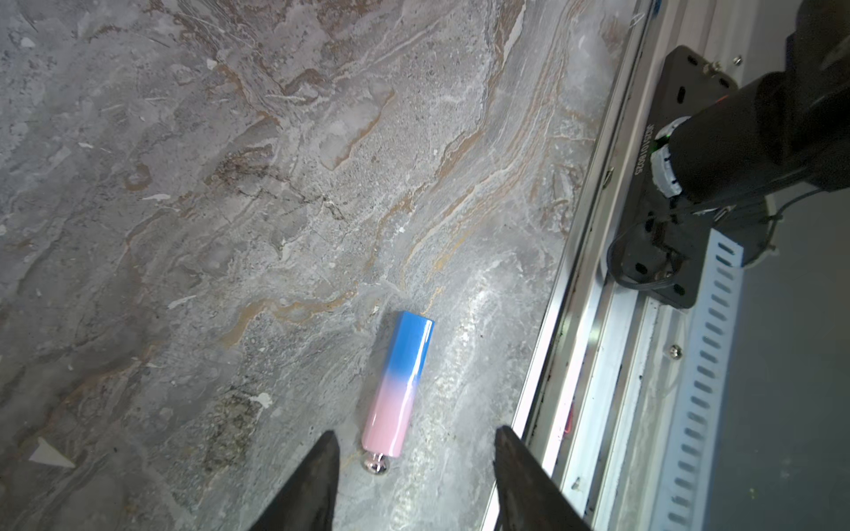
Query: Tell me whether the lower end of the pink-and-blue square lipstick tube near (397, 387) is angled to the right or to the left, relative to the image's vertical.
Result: To the left.
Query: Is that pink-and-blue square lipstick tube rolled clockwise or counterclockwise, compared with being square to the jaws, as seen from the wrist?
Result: Clockwise.
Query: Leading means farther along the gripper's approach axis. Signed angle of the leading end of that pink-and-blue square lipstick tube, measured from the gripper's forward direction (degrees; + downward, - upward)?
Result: -52
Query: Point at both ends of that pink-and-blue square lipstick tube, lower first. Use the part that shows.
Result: (374, 472) and (417, 315)
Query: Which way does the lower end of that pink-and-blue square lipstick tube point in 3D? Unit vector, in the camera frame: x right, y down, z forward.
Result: (-0.28, 0.94, -0.21)
